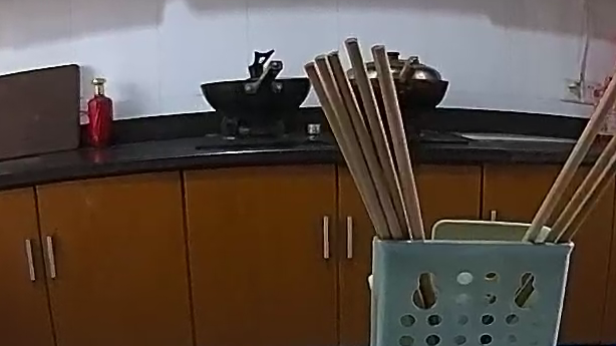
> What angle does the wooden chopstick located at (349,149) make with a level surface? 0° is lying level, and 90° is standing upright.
62°
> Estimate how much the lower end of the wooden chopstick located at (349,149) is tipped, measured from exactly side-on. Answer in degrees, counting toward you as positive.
-20
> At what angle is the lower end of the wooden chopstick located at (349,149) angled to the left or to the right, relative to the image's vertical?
Right by 23°
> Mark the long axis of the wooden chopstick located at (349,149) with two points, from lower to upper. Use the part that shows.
(386,238) and (311,61)
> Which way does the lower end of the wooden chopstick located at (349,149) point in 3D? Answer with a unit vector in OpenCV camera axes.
(0.39, 0.85, 0.34)
